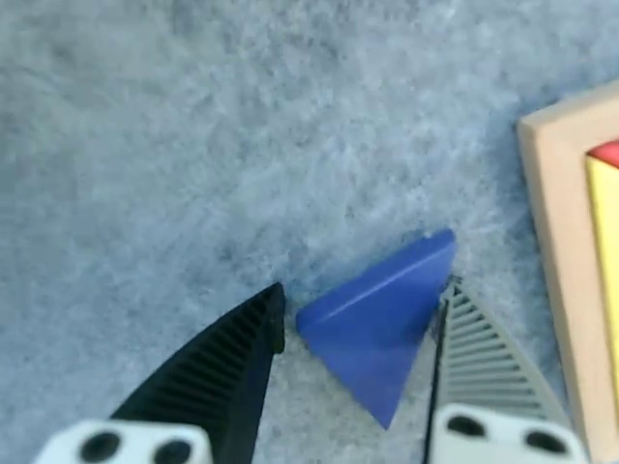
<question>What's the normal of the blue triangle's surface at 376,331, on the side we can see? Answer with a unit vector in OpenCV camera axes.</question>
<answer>[0.04, 0.45, -0.89]</answer>
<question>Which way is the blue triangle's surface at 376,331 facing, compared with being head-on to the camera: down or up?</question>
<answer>down</answer>
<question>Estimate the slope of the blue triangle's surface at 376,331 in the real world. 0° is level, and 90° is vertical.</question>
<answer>3 degrees</answer>
